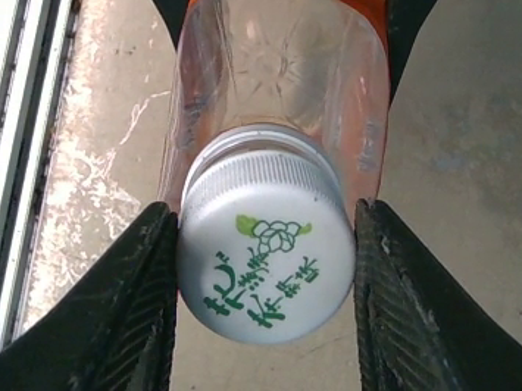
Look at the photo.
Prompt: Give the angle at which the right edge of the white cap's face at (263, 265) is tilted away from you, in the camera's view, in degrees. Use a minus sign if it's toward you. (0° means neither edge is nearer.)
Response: 0

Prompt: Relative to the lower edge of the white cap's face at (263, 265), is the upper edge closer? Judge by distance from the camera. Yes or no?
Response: Yes

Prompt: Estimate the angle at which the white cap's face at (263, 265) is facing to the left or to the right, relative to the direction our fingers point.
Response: 0 degrees

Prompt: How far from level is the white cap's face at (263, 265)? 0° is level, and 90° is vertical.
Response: 21 degrees

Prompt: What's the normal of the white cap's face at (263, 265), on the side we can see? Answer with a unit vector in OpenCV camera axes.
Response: [-0.01, 0.46, -0.89]

